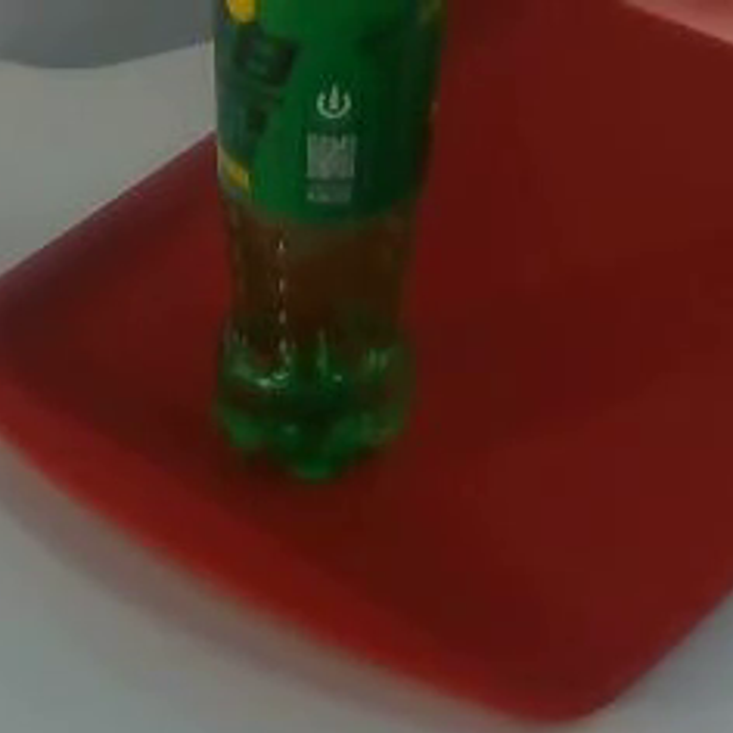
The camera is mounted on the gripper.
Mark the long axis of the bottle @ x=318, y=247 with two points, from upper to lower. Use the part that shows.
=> x=332, y=1 and x=304, y=476
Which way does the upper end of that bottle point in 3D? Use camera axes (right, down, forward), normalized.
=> [0.05, -0.69, -0.72]
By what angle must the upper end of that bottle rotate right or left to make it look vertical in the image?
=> turn it left by 3 deg
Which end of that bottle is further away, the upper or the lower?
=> lower
